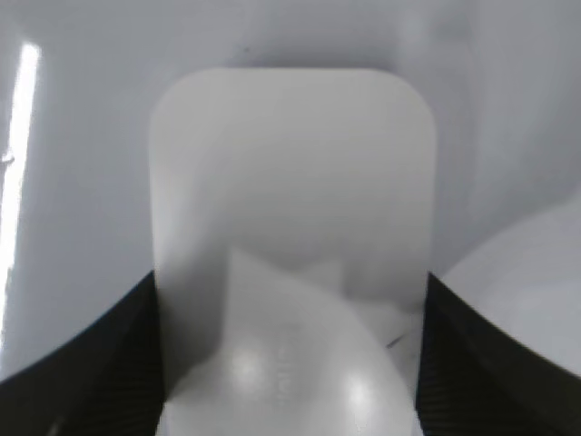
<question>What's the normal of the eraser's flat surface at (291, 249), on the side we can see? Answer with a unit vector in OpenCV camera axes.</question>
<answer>[0.00, 0.21, -0.98]</answer>
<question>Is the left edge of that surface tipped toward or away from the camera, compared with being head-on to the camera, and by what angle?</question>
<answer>0 degrees</answer>
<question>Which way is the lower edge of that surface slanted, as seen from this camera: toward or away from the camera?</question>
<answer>away</answer>
